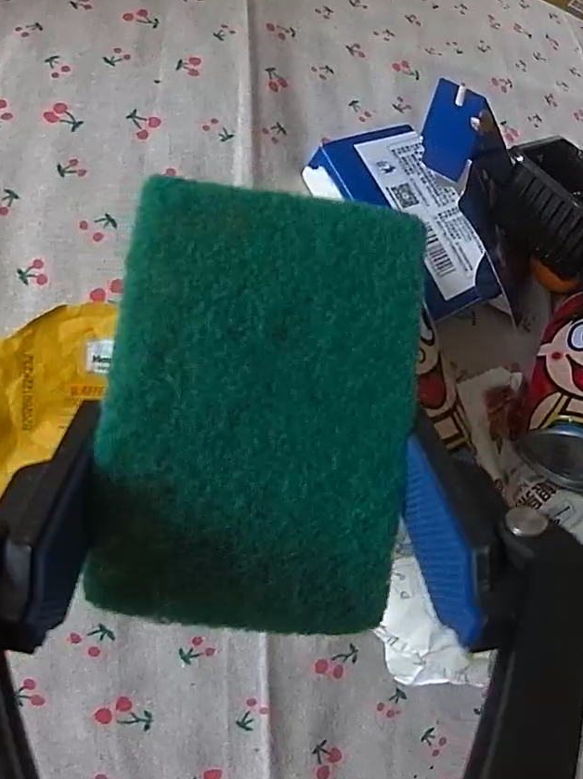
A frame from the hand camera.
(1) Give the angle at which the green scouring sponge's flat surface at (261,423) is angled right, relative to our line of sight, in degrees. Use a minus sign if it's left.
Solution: 7
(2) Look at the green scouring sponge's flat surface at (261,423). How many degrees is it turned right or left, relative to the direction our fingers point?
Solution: right by 6°
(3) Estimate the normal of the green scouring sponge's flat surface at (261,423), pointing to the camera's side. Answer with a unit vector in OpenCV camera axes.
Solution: (0.17, -0.04, -0.98)
